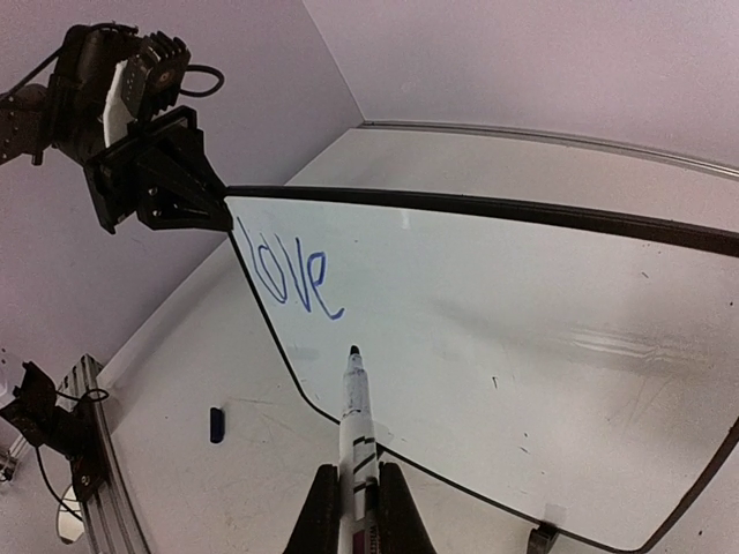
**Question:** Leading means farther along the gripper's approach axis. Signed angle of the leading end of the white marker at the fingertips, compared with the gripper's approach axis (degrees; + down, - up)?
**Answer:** 2

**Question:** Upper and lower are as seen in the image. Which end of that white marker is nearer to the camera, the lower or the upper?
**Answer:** the lower end

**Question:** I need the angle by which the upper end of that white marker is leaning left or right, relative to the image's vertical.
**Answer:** left by 1°

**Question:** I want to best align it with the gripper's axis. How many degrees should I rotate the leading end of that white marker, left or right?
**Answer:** turn it right by 1°

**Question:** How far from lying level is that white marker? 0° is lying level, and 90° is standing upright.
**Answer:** 18°

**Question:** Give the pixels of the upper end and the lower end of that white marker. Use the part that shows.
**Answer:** x=355, y=346 and x=357, y=553

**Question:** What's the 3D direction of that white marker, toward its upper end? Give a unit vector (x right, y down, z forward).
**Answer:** (-0.03, -0.41, 0.91)

